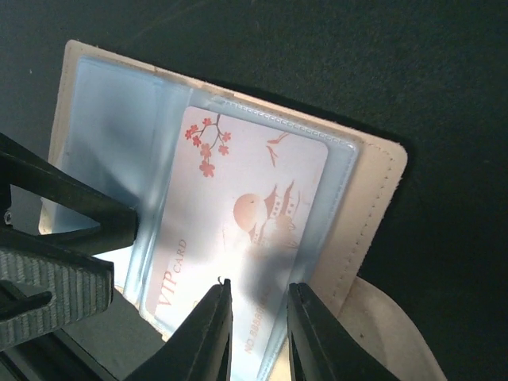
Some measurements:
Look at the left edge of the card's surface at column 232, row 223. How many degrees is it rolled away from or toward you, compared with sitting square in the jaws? Away from me by 23°
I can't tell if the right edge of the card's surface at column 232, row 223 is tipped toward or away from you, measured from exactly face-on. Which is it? Toward me
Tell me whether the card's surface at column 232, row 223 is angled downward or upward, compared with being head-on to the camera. Downward
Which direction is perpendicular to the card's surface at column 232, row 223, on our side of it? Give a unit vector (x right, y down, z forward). x=-0.41, y=0.10, z=-0.91
